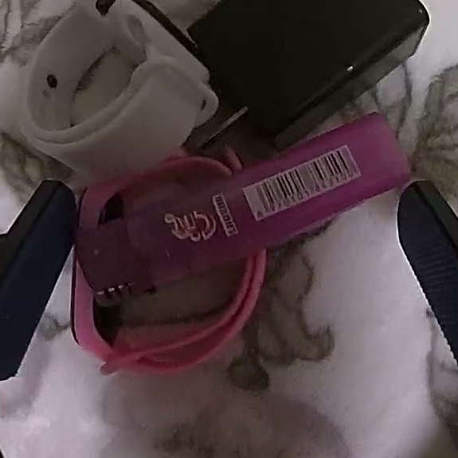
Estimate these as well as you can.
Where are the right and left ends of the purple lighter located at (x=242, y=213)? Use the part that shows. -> (x=398, y=141) and (x=82, y=273)
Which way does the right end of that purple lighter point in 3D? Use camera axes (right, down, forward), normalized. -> (0.92, -0.38, -0.06)
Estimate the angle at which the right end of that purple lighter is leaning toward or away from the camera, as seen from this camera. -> 1 deg toward the camera
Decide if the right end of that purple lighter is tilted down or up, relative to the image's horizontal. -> up
